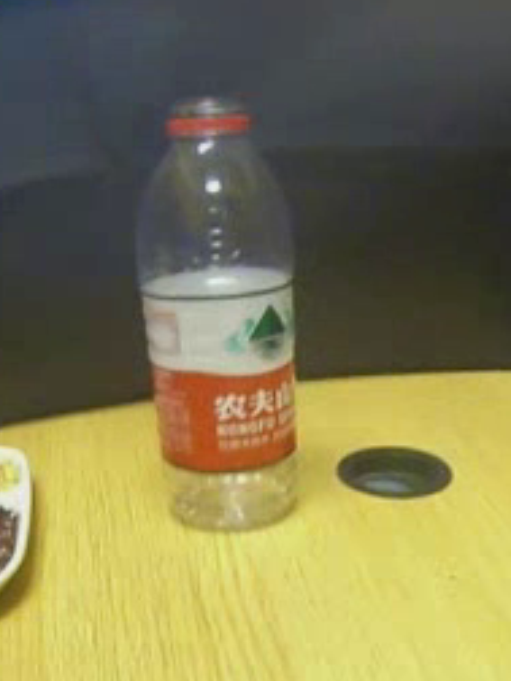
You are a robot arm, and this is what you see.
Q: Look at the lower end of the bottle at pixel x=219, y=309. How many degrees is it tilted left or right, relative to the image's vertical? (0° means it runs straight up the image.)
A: Right by 6 deg
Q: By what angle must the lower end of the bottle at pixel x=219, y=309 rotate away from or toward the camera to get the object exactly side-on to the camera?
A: Turn it toward the camera by 4 deg
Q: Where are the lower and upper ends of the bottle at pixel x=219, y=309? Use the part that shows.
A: x=243, y=528 and x=195, y=99
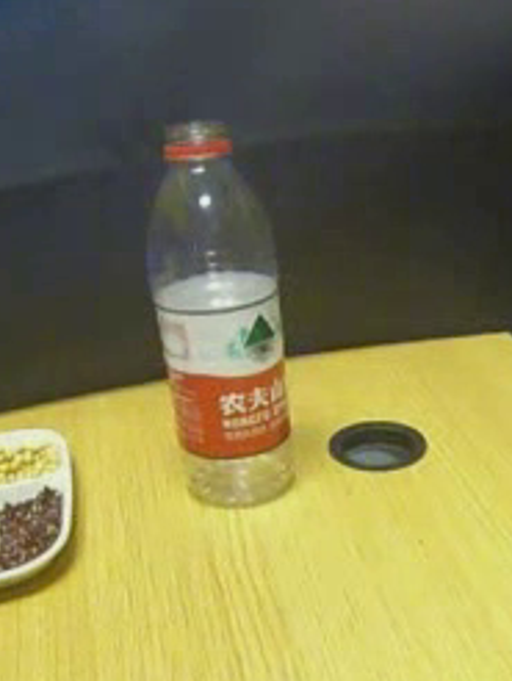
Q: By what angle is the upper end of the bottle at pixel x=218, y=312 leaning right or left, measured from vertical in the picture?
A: Left by 8 deg
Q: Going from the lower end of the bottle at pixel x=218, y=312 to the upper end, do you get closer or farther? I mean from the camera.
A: Closer
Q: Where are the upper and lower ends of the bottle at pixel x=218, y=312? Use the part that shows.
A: x=191, y=122 and x=244, y=505
